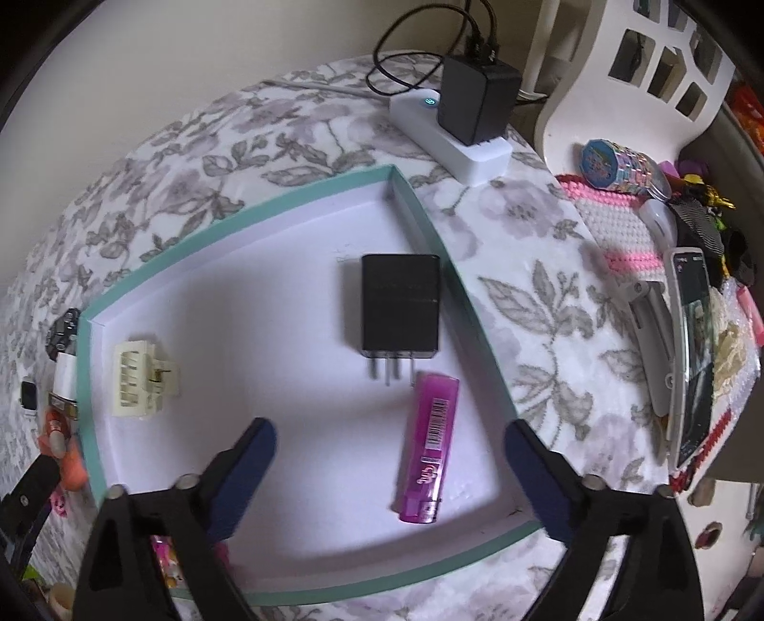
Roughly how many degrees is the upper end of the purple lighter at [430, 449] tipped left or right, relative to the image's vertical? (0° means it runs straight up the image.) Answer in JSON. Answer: {"direction": "right", "degrees": 9}
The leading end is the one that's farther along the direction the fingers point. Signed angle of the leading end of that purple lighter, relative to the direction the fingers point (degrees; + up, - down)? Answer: 60
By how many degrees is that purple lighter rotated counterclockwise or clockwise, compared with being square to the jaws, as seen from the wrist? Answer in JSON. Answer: {"direction": "clockwise", "degrees": 10}
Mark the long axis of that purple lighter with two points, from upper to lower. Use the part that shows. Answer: [441, 374] and [417, 523]
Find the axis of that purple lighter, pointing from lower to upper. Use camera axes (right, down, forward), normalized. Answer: x=0.16, y=-0.93, z=0.34
